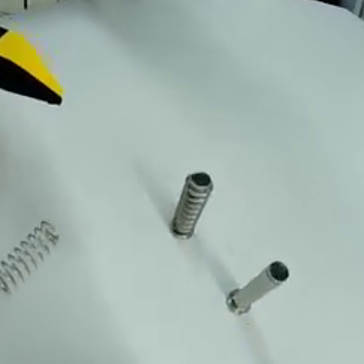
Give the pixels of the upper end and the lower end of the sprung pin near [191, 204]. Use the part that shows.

[203, 172] and [178, 237]

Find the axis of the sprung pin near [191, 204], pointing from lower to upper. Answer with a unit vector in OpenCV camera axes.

(0.20, -0.63, -0.75)

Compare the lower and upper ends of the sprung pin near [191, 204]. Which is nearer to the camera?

The upper end.

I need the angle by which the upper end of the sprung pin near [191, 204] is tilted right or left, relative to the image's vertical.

21 deg right.

